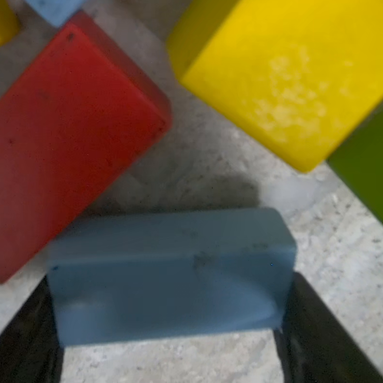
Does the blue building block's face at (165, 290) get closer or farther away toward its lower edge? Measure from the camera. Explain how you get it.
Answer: Normal (right, down, forward): [0.12, 0.51, -0.85]
Result: farther away
